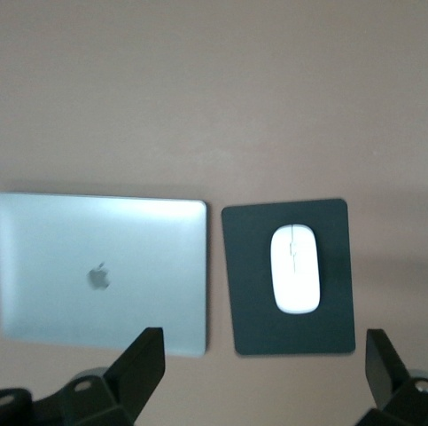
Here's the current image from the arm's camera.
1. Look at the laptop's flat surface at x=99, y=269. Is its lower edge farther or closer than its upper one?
farther
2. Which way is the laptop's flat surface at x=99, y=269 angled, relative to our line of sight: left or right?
left
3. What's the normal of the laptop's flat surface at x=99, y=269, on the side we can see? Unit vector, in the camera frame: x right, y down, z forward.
x=-0.30, y=0.09, z=-0.95
